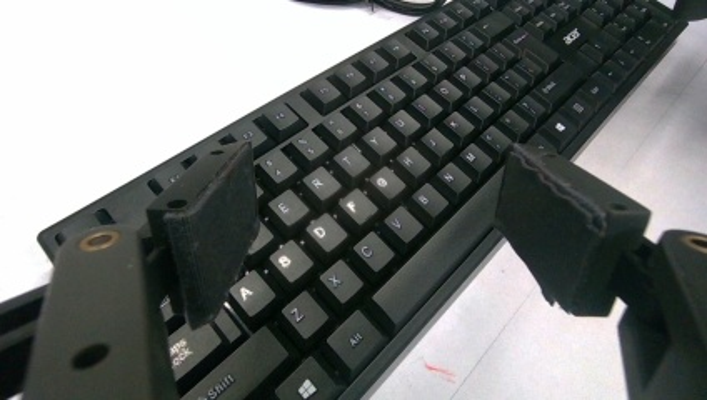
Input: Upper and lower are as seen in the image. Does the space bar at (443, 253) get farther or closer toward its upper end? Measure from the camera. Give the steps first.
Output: Ends: upper (507, 179); lower (379, 324)
Axis, lower to upper (right, down, forward): x=0.68, y=-0.59, z=0.44
Result: Farther.
